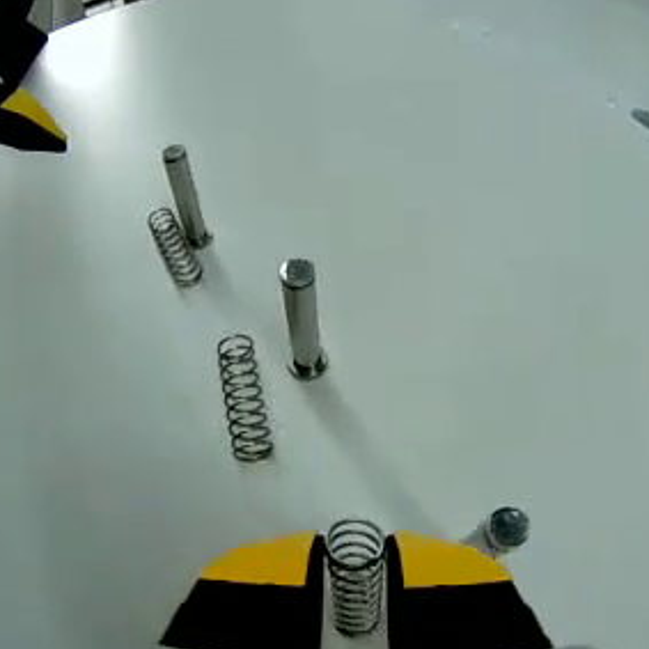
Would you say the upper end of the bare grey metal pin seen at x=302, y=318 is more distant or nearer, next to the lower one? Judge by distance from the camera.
nearer
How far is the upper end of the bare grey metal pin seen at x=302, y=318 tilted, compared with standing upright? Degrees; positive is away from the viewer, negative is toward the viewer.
0
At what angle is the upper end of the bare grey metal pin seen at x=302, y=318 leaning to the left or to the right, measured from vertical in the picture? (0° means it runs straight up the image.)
6° to the left
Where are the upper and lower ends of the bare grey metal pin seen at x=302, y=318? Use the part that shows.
x=296, y=259 and x=309, y=377
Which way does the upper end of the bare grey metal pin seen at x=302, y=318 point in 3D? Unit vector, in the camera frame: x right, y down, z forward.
(-0.03, -0.59, -0.81)
